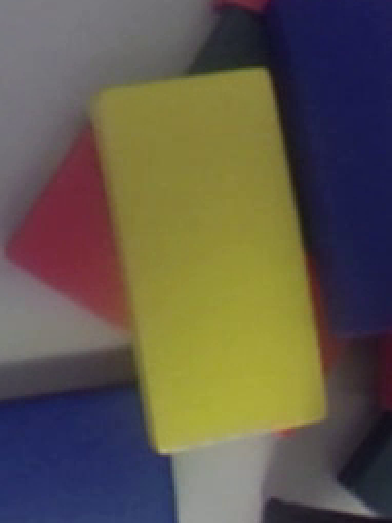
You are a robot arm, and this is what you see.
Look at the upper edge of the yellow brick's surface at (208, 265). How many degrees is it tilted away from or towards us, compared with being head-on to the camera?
0°
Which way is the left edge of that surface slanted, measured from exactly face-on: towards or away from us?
towards
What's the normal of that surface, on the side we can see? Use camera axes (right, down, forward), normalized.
x=0.20, y=-0.01, z=-0.98
